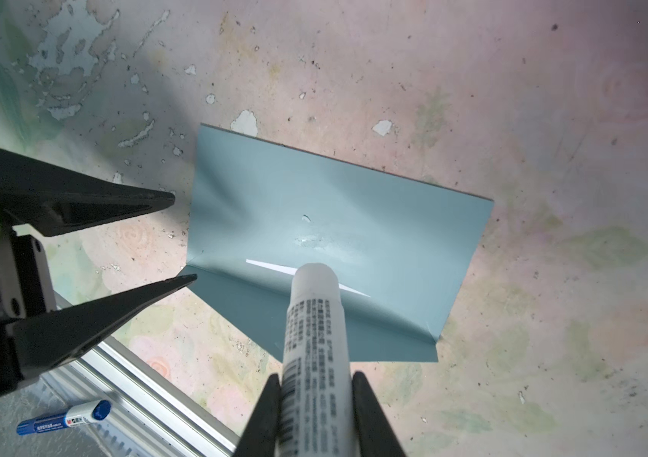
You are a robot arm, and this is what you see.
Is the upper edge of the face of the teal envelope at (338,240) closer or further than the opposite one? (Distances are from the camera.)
Closer.

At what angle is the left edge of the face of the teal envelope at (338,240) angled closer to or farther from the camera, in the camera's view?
4 deg farther.

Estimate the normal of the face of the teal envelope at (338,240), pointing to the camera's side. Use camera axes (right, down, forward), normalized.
x=-0.12, y=0.21, z=-0.97

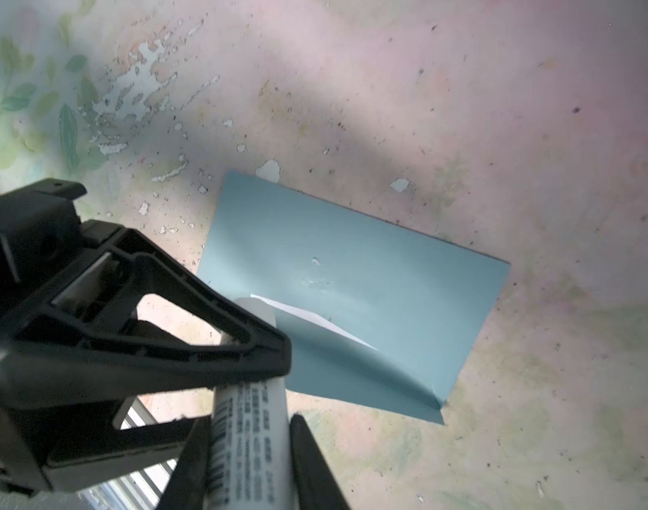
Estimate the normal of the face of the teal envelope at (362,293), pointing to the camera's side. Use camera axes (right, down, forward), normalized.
x=-0.03, y=0.06, z=-1.00

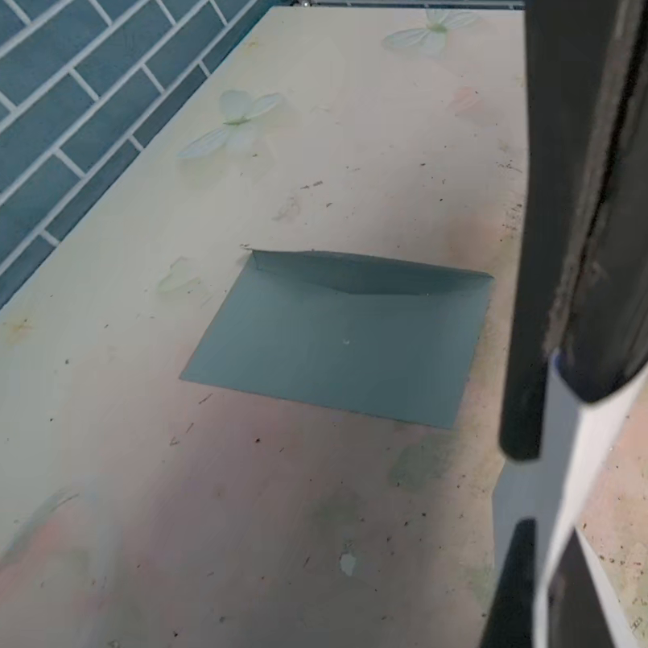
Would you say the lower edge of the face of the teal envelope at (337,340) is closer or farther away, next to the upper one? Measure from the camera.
Closer.

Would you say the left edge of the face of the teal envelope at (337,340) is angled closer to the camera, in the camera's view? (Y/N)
N

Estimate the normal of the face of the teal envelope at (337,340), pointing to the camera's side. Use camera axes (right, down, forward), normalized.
x=-0.44, y=-0.49, z=-0.75

